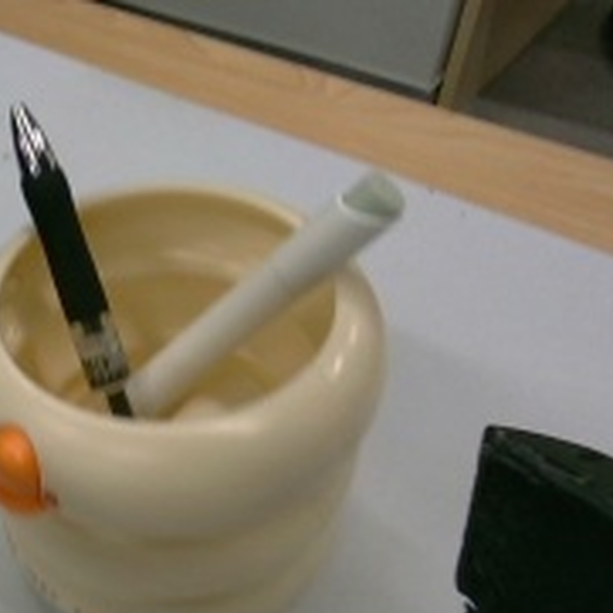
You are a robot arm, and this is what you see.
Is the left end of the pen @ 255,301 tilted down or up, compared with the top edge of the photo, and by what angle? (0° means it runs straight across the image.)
39 degrees down

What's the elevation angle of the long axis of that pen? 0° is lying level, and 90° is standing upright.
46 degrees

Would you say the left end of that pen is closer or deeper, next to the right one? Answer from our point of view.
deeper

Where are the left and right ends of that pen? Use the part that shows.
129,402 and 397,187

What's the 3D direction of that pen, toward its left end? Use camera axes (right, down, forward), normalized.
[-0.75, 0.59, 0.30]

